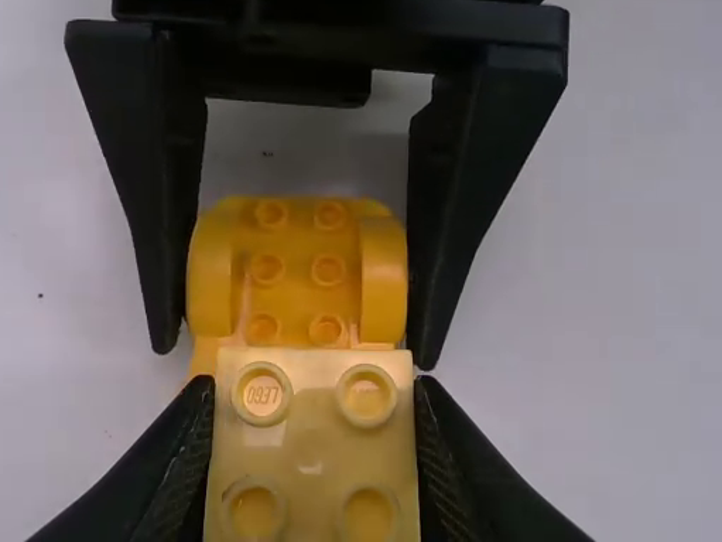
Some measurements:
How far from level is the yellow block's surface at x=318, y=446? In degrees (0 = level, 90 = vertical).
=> 8 degrees
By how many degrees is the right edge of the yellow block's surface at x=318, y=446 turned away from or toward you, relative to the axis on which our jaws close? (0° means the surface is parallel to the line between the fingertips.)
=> away by 2 degrees
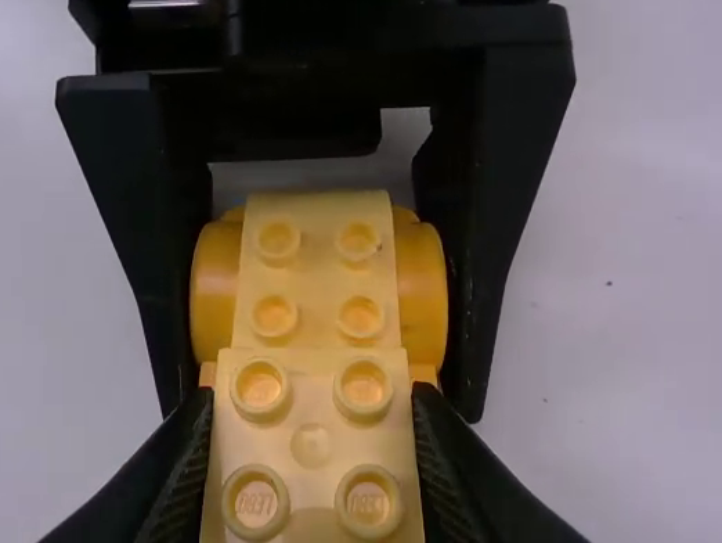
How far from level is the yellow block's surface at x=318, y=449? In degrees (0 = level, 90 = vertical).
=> 5 degrees
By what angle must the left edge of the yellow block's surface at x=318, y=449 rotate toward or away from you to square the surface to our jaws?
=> 0 degrees
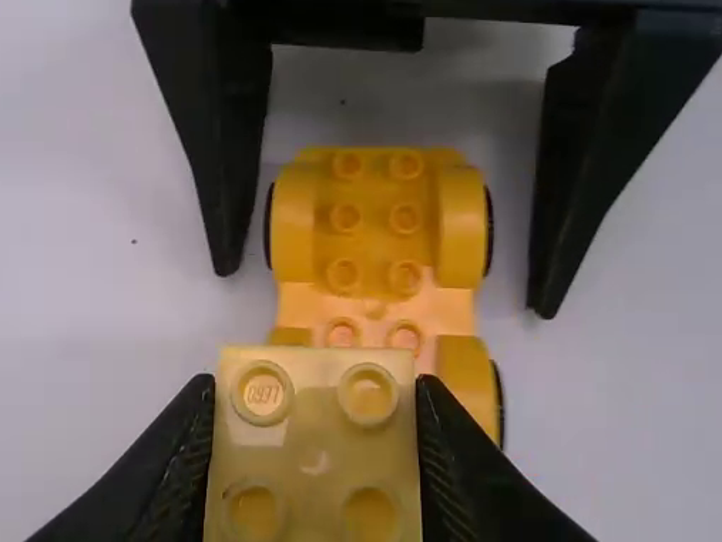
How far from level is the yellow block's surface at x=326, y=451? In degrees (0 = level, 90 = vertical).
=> 11 degrees
